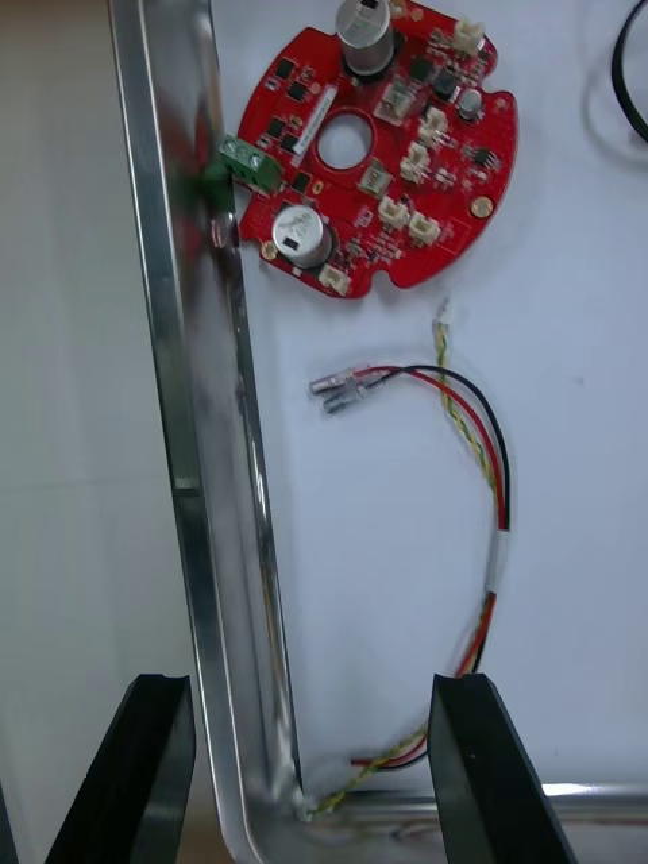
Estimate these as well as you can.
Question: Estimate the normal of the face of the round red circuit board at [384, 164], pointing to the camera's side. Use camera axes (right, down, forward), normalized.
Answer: [-0.24, 0.06, -0.97]

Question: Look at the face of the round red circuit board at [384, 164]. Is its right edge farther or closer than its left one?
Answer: closer

